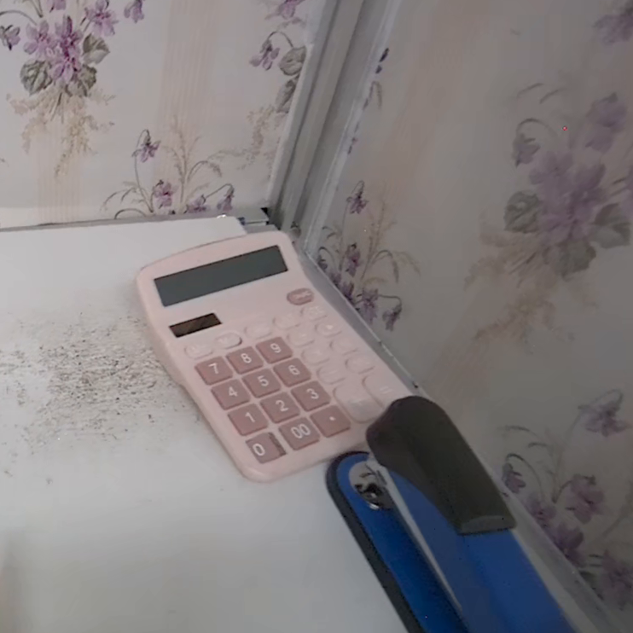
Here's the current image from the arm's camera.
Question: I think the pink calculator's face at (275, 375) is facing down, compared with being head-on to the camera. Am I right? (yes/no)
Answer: No

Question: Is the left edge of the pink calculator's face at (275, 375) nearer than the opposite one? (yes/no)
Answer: Yes

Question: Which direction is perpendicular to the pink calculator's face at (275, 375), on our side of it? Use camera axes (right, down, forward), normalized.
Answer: (0.35, -0.70, -0.62)

